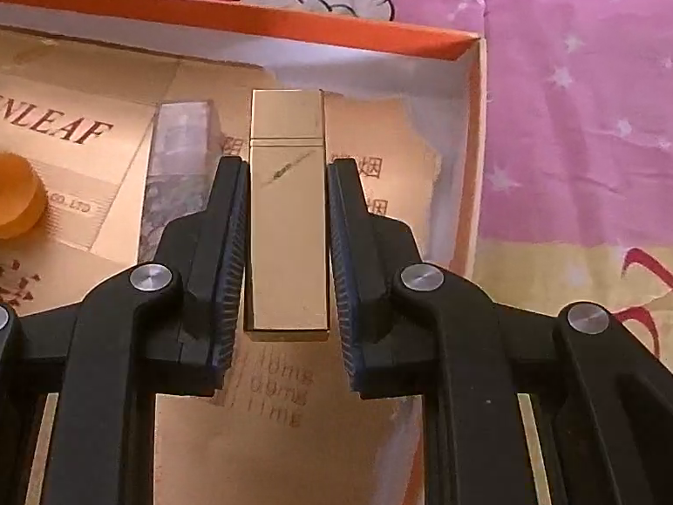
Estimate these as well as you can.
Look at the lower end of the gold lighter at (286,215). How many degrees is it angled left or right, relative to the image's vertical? 0°
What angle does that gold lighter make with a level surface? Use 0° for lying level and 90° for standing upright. 5°
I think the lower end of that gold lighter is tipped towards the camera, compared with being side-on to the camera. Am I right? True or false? true
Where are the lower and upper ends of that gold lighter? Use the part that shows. (286,339) and (286,90)
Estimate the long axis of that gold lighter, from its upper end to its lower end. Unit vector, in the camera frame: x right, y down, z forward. x=0.04, y=0.97, z=-0.23
